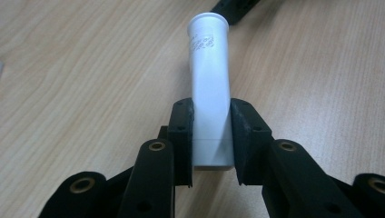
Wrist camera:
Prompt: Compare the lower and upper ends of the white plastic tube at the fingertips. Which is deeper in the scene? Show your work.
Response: Ends: upper 206,12; lower 214,169
Axis, lower to upper (right, down, forward): [-0.02, -0.95, 0.30]
Result: the upper end

